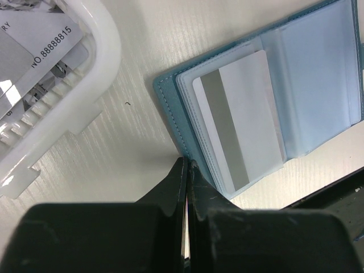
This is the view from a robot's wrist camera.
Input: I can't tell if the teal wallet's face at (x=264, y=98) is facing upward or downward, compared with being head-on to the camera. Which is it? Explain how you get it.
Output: Normal (right, down, forward): x=0.30, y=0.25, z=-0.92
Result: down
